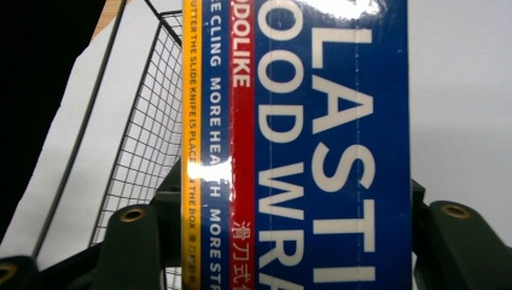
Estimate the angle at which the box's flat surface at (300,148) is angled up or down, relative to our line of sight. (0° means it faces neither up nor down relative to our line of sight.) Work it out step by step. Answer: Normal (right, down, forward): (0.01, 0.03, -1.00)
Result: 2° down
